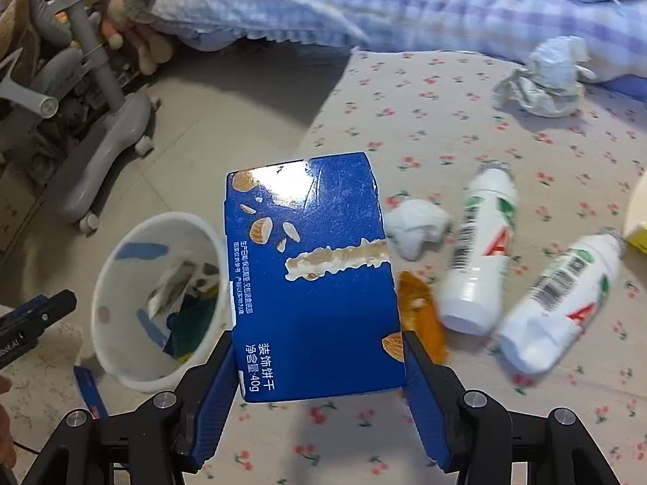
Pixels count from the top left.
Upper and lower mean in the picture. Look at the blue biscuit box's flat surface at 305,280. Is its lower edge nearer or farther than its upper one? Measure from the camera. nearer
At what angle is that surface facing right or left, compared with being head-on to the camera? left by 8°
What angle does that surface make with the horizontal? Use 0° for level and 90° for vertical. 15°
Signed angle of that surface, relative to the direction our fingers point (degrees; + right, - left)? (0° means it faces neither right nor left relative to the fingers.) -6
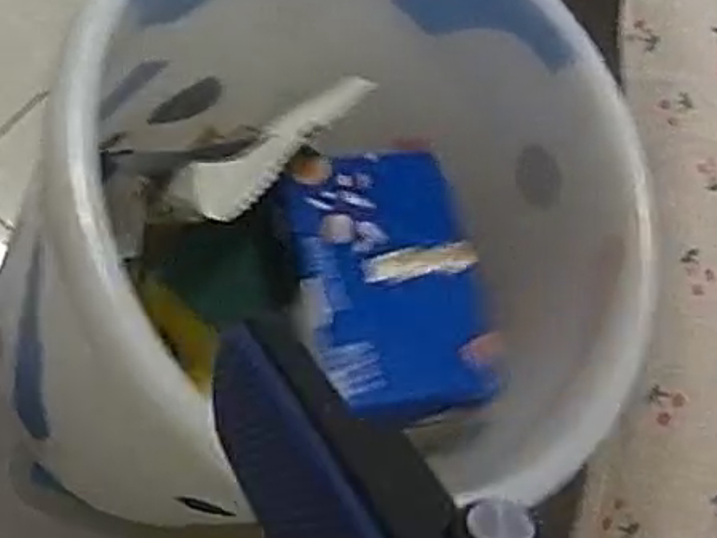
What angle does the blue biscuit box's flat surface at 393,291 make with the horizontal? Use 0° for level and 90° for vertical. 8°
